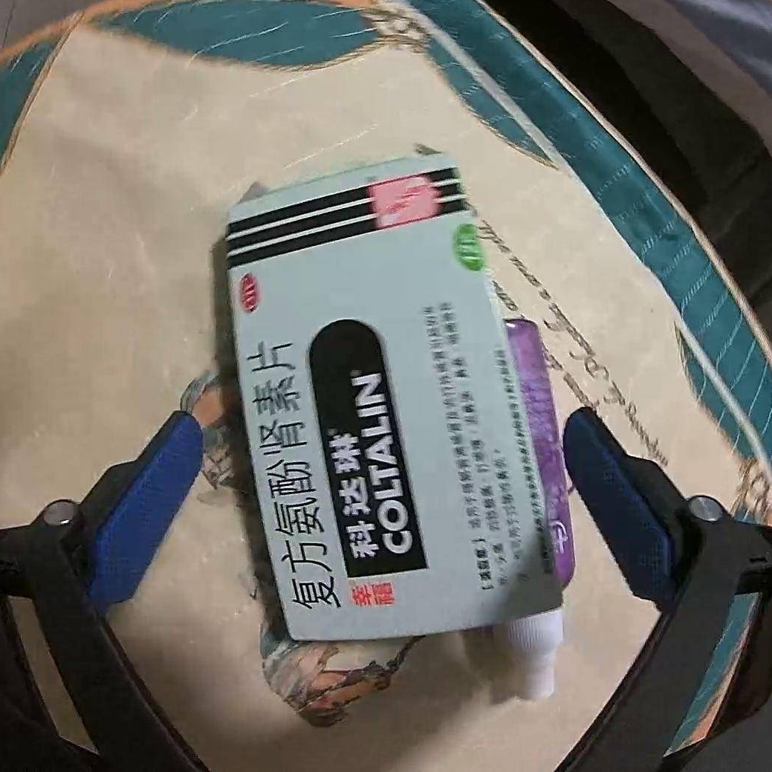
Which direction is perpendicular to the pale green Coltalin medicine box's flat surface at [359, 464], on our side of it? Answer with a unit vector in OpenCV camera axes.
x=-0.21, y=-0.11, z=-0.97
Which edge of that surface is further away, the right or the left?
Left.
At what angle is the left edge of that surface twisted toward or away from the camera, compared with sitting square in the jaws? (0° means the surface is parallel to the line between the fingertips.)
Away by 13°.
